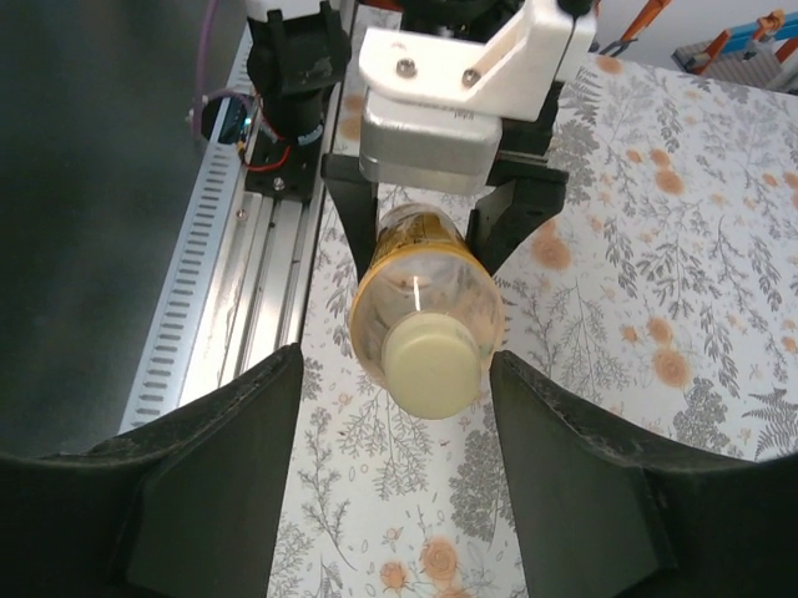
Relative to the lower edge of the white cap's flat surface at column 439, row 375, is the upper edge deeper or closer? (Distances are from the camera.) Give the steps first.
Normal (right, down, forward): x=0.00, y=0.31, z=-0.95
Result: closer
